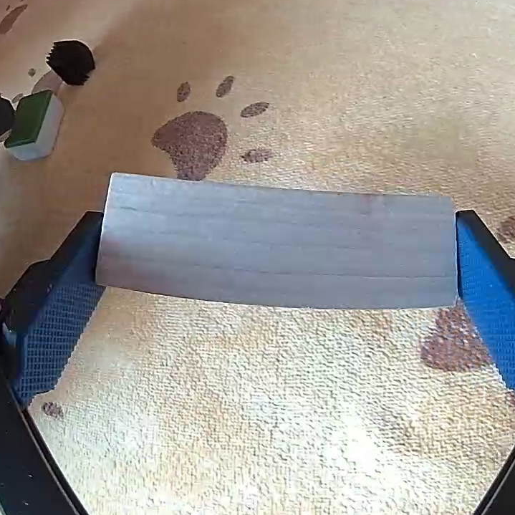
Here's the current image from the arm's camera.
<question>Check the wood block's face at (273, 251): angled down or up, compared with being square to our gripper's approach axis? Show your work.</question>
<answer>Normal (right, down, forward): [-0.03, -0.09, -1.00]
Fingers: [0.05, -0.59, 0.81]
Result: Up</answer>
